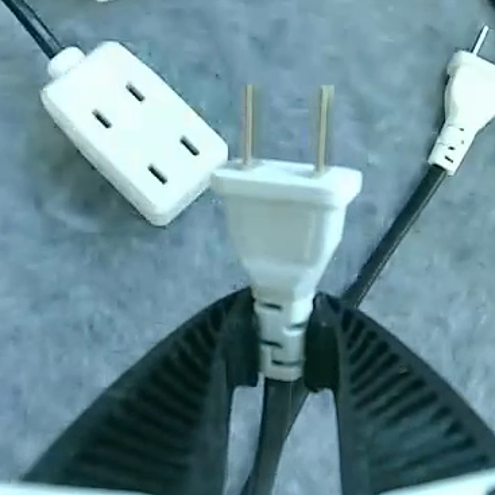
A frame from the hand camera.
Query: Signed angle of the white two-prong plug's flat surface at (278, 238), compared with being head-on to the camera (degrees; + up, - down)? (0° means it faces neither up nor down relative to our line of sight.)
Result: -31
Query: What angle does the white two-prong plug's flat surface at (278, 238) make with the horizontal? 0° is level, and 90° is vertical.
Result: 49 deg
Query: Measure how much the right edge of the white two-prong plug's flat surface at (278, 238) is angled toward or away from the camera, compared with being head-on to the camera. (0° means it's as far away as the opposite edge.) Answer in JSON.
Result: {"direction": "toward", "degrees": 28}
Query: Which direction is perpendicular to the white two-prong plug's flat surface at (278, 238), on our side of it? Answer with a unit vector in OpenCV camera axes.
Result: (-0.45, 0.48, -0.75)
